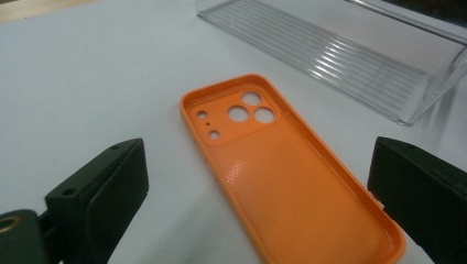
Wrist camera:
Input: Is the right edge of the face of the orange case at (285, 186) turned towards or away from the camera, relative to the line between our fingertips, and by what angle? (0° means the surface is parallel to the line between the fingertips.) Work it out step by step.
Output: Normal (right, down, forward): (0.08, -0.60, -0.80)
Line between the fingertips: (1.00, 0.00, 0.00)
Result: 5° away
